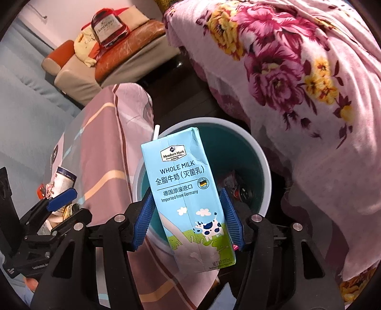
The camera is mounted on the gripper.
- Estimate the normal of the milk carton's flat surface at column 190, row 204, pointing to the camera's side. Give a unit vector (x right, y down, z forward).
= (-0.06, -0.12, -0.99)
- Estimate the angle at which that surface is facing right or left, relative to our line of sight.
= 3° left.
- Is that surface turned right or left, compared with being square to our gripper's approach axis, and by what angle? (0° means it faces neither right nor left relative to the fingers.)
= 5° left.
